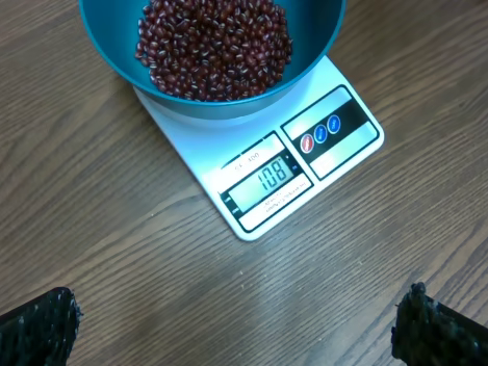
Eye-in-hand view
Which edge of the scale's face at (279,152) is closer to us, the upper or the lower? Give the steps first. Normal (right, down, forward): (0.08, -0.13, -0.99)
Result: lower
